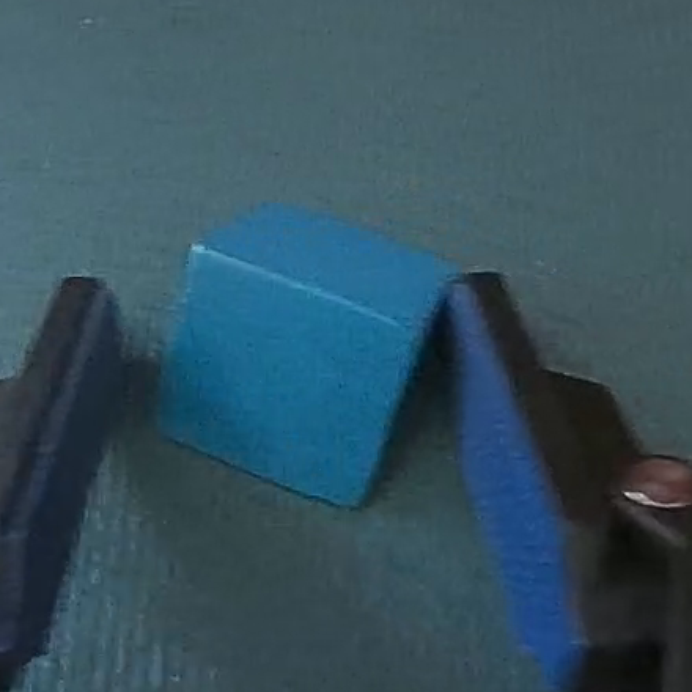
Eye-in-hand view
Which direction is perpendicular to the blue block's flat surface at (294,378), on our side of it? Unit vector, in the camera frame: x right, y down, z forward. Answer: x=-0.26, y=0.26, z=-0.93
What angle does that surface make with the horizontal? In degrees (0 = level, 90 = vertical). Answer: 40 degrees
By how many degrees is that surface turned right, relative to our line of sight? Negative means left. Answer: -19
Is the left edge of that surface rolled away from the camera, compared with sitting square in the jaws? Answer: yes
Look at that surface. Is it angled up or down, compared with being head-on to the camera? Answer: down
